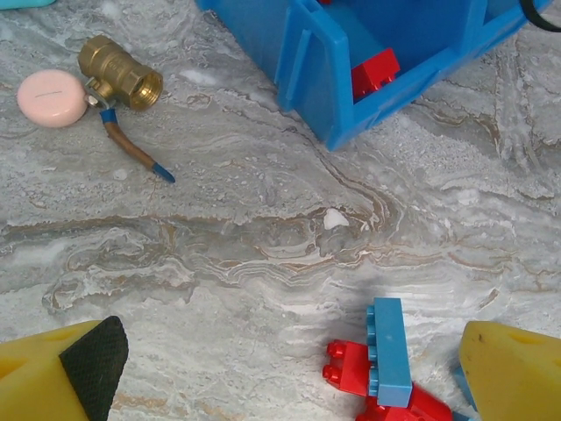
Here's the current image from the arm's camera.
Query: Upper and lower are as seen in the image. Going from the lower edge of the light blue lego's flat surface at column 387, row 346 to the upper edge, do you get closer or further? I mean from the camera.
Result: Further
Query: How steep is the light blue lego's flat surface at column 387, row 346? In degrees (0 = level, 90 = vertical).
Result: 34°
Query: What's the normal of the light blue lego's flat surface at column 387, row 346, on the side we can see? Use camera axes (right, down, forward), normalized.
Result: (-0.10, -0.75, -0.66)
